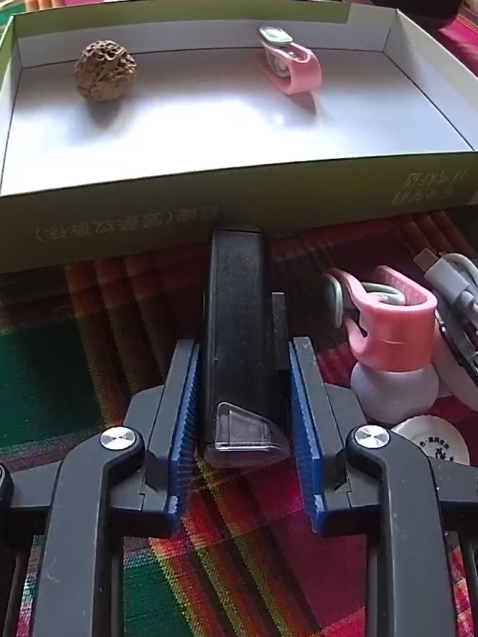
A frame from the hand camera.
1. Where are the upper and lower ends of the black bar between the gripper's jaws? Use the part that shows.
(x=238, y=227) and (x=244, y=468)
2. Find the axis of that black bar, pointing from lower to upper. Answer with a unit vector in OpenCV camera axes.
(-0.02, -0.87, 0.49)
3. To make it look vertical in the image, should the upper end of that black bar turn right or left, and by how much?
Turn it right by 1°
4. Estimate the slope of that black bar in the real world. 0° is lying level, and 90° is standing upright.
1°
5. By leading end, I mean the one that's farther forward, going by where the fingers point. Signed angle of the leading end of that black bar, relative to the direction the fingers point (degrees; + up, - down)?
35
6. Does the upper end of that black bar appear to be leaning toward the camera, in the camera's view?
Nope
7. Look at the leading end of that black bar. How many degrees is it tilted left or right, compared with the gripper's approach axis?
Left by 1°
